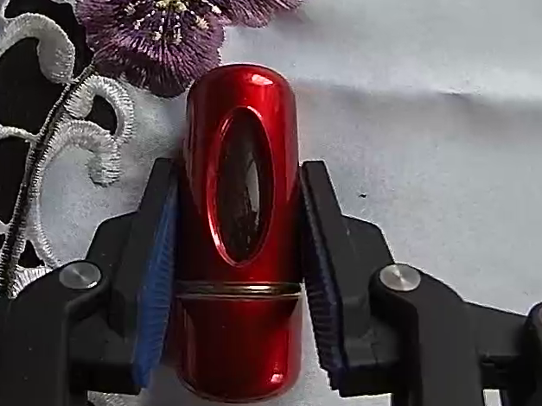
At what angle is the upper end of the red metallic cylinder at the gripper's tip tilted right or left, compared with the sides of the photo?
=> right by 2°
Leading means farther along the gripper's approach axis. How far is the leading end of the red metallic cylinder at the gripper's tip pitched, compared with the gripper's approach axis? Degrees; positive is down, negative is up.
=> -57
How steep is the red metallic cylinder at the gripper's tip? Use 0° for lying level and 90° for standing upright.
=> 6°
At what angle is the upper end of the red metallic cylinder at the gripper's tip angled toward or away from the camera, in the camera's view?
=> toward by 4°
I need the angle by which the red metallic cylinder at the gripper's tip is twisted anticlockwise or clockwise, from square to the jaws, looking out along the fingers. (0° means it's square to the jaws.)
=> clockwise by 2°
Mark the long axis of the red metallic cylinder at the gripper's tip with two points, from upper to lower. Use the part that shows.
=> x=246, y=65 and x=234, y=402
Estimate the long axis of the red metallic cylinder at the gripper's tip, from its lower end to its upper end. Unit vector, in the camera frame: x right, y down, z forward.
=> x=0.02, y=-1.00, z=0.00
